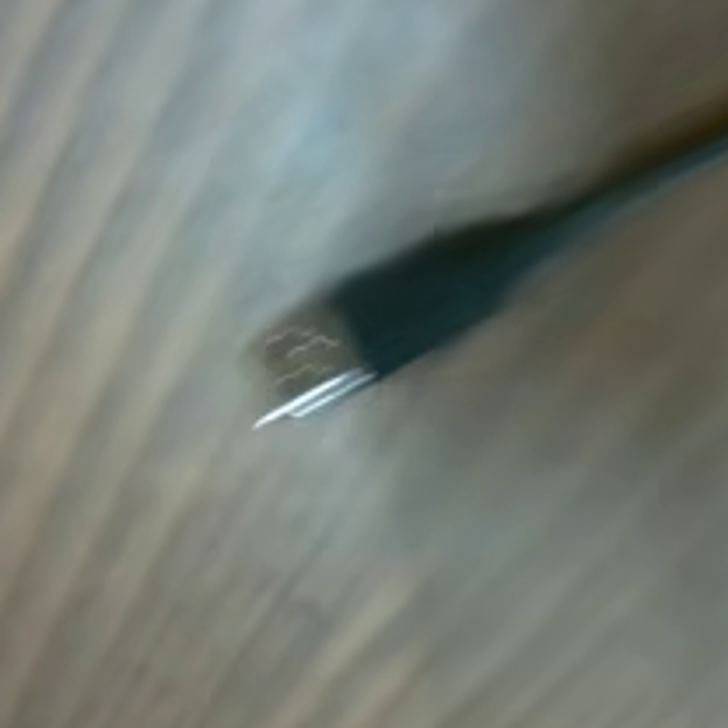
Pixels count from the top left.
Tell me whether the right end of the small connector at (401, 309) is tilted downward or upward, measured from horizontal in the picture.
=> up
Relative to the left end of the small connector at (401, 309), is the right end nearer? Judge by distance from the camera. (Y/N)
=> Y
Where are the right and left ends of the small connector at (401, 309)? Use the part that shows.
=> (563, 226) and (242, 391)
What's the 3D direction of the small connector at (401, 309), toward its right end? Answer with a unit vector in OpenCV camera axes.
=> x=0.86, y=-0.43, z=-0.27
